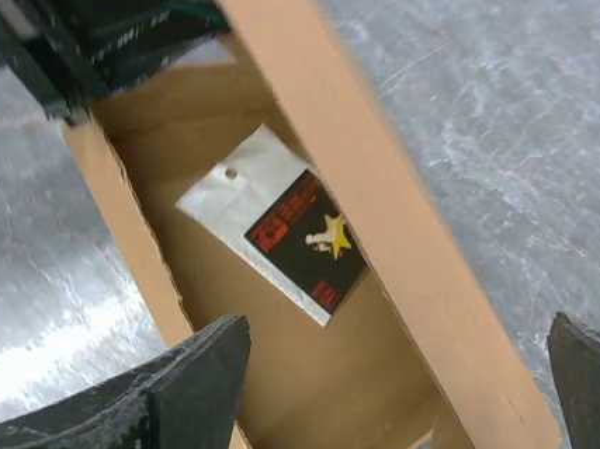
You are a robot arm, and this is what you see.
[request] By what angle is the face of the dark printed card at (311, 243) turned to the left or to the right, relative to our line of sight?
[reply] 19 degrees to the right
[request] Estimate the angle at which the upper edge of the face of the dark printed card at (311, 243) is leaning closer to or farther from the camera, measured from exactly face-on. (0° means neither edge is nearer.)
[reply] 18 degrees farther from the camera
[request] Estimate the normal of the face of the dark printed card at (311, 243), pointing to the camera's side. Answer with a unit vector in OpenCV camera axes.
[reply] [0.29, -0.32, -0.90]
